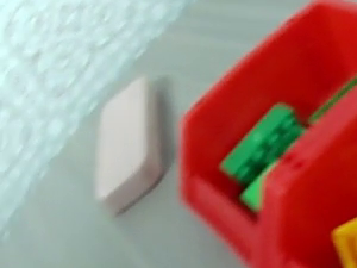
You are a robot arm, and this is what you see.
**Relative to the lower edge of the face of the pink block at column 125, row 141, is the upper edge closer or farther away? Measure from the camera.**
Farther away.

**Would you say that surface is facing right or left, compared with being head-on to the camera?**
Left.

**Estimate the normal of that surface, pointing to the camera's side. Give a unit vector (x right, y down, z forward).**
x=-0.56, y=-0.63, z=-0.53

